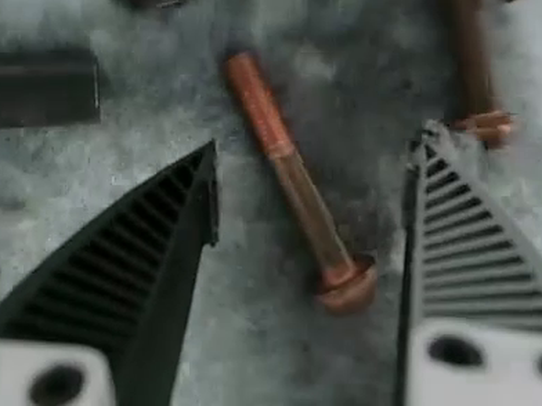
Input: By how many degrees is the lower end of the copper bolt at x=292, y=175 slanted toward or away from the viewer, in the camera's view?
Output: 2° away.
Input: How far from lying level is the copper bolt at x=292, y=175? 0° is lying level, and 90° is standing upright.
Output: 9°.
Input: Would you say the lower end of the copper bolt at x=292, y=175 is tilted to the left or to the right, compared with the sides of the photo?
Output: Right.
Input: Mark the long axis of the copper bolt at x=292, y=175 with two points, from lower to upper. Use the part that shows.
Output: x=356, y=308 and x=233, y=53
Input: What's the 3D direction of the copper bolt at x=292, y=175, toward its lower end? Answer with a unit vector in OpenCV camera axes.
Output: x=0.43, y=0.90, z=0.05
